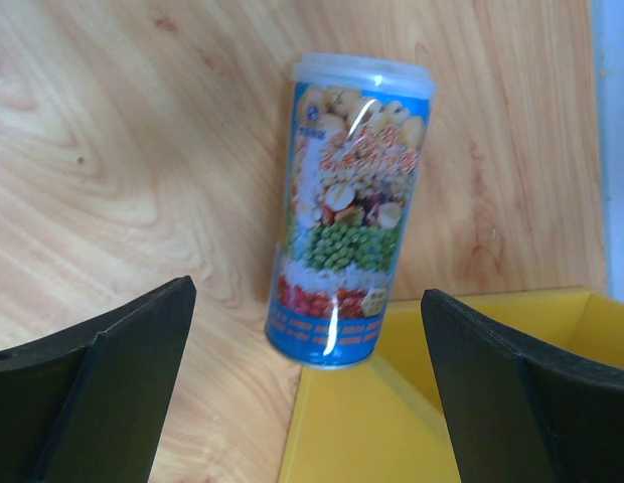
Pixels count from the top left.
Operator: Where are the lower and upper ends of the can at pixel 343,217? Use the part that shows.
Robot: 315,367 and 372,58
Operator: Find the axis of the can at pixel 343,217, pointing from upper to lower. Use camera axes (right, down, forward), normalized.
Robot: x=-0.15, y=0.94, z=0.32
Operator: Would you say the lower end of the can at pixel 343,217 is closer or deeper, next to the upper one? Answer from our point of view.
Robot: deeper
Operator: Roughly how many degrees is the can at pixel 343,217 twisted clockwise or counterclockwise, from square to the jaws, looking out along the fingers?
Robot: CW by 9 deg
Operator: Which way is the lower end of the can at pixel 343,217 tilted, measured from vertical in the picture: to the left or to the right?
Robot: left
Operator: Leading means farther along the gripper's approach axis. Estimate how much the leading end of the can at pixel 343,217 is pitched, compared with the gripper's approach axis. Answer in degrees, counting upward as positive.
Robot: 59
